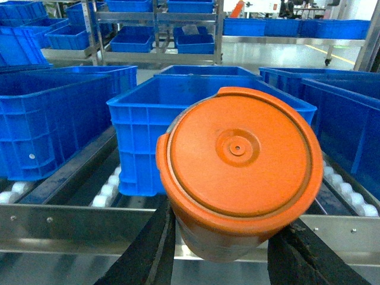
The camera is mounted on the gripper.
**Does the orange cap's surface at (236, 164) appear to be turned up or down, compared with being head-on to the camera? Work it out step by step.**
Normal (right, down, forward): (0.00, -0.38, -0.93)
Result: up

